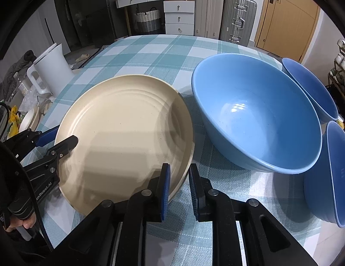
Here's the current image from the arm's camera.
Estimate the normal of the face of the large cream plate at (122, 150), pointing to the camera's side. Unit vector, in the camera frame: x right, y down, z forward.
(-0.08, -0.46, -0.89)
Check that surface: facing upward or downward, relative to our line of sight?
Upward
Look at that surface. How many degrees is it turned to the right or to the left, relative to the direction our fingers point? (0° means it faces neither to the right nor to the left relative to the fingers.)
3 degrees to the left
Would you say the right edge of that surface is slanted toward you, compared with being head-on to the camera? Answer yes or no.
Yes
